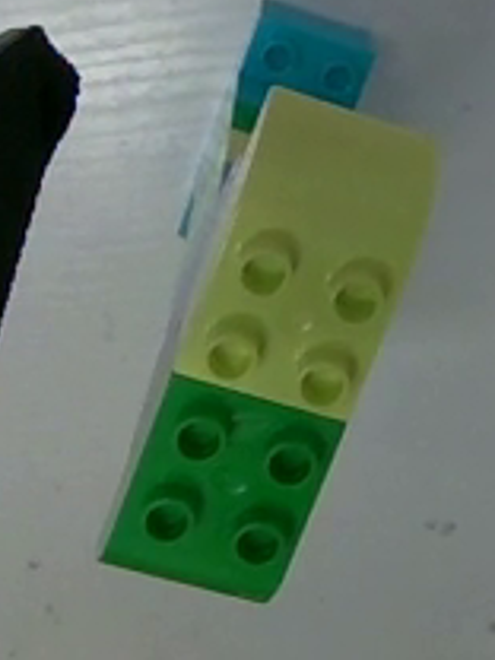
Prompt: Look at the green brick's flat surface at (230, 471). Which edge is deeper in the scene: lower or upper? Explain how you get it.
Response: Normal (right, down, forward): x=0.00, y=0.50, z=-0.87
Result: The lower edge.

